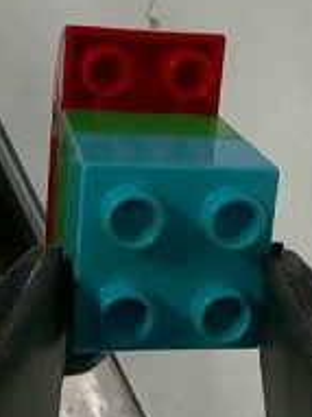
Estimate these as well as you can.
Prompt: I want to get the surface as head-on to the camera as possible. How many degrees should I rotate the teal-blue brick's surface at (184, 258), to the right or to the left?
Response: turn it 8° to the left

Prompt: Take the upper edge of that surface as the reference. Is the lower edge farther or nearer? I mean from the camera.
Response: farther

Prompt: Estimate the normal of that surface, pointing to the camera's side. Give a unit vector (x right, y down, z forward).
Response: x=0.10, y=0.24, z=-0.97

